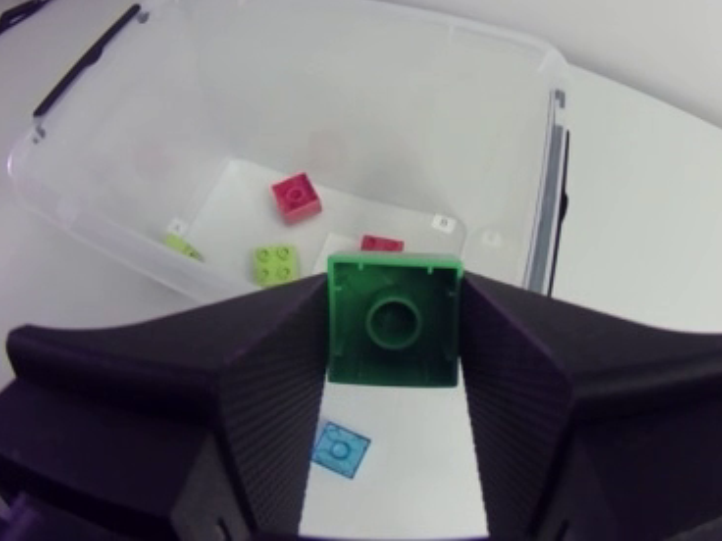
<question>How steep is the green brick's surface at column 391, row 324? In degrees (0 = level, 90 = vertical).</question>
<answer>34 deg</answer>
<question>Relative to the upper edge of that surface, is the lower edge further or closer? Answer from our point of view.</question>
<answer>further</answer>
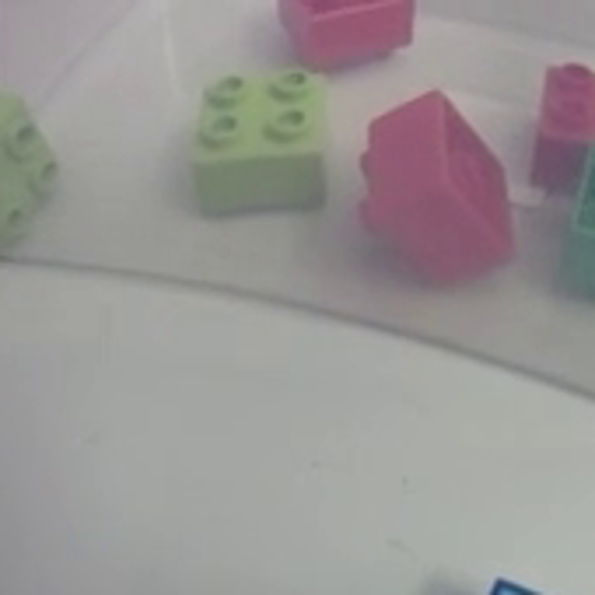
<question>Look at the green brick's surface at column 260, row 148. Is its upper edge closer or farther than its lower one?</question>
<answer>closer</answer>
